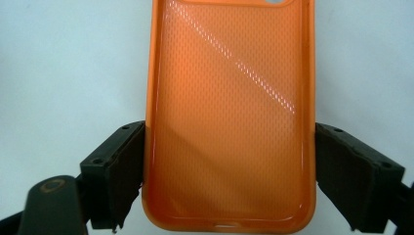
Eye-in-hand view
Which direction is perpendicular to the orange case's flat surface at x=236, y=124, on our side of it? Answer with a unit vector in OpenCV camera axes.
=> (-0.01, -0.10, -1.00)
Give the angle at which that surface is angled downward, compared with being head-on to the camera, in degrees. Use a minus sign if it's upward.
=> -4
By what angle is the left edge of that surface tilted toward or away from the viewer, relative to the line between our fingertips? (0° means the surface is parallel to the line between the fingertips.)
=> away from the viewer by 1 degree
